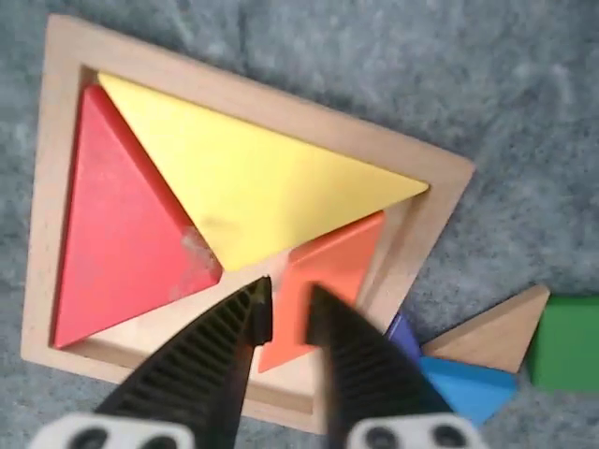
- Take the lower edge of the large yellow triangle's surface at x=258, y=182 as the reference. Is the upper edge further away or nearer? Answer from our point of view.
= nearer
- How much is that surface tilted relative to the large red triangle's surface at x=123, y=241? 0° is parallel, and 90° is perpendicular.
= 3 degrees
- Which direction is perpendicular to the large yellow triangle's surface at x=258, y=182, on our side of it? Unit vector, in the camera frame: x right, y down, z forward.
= x=-0.01, y=0.44, z=-0.90
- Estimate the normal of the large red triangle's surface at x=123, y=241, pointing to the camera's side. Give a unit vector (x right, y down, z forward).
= x=-0.07, y=0.43, z=-0.90
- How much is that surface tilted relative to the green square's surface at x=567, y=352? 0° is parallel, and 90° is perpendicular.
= 4 degrees
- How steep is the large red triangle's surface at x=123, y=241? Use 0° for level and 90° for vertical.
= 3 degrees
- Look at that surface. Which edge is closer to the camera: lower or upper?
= the upper edge
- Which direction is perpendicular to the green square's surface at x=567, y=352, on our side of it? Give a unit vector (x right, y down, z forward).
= x=-0.06, y=0.36, z=-0.93
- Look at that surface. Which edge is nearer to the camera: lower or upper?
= the upper edge
